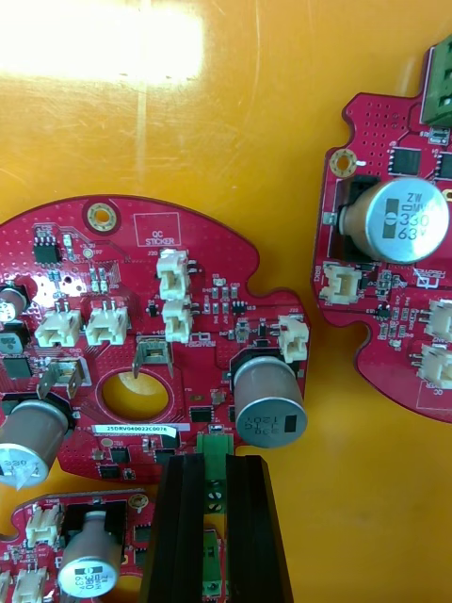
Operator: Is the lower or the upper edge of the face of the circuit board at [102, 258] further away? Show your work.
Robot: Normal (right, down, forward): x=0.03, y=0.39, z=-0.92
Result: the lower edge
